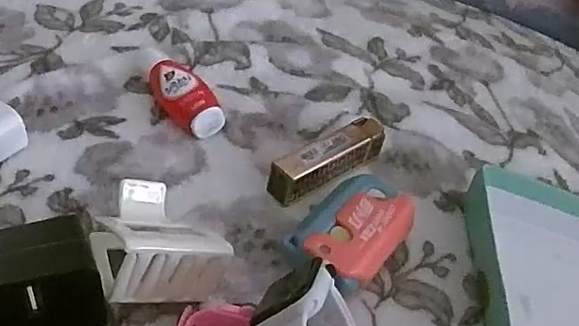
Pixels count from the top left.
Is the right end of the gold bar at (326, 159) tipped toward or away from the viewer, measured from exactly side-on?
away from the viewer
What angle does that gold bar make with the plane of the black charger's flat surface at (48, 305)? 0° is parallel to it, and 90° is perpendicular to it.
21 degrees
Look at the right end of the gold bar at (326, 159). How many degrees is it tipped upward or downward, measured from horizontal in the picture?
upward by 30 degrees
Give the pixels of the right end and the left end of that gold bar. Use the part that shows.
(384, 126) and (269, 194)
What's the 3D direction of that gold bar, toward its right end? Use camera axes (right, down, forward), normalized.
(0.69, -0.41, 0.60)
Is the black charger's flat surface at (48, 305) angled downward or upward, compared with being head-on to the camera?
downward
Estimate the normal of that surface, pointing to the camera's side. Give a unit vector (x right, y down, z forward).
(0.40, 0.28, -0.87)
